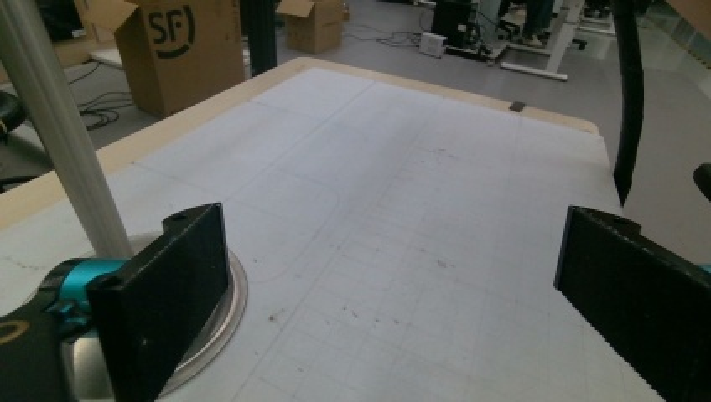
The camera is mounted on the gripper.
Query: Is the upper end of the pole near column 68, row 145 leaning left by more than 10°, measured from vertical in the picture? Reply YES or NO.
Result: YES
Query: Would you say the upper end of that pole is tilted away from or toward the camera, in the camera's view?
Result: toward
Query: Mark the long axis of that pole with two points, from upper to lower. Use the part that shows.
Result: column 6, row 1 and column 116, row 261
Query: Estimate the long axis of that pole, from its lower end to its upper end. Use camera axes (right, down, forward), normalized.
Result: (0.10, -0.80, -0.59)
